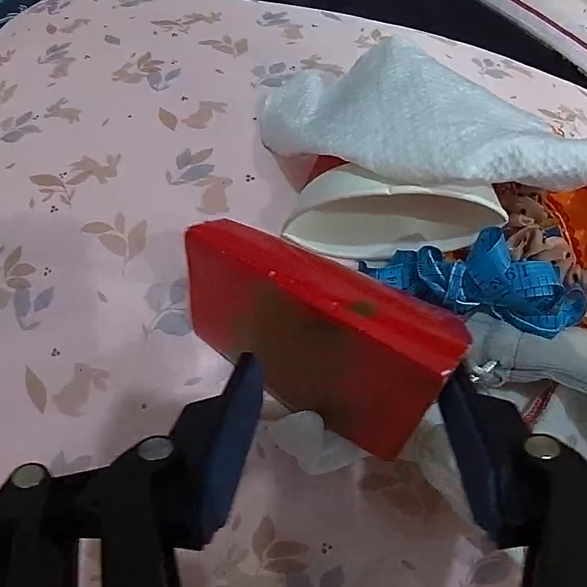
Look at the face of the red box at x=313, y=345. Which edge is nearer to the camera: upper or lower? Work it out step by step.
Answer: Normal (right, down, forward): [-0.63, 0.45, -0.64]
Result: Upper.
